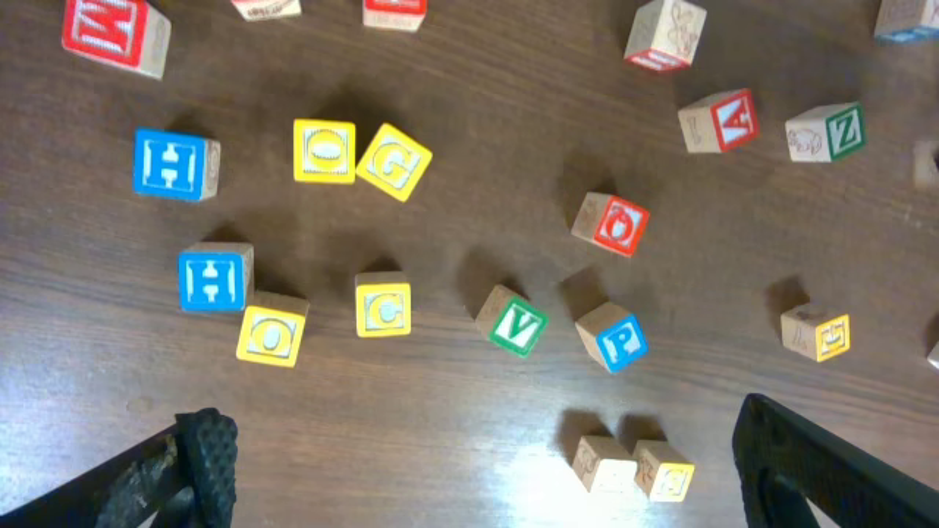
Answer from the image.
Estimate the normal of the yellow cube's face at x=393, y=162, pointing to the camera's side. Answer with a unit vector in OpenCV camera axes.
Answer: (0.23, 0.22, -0.95)
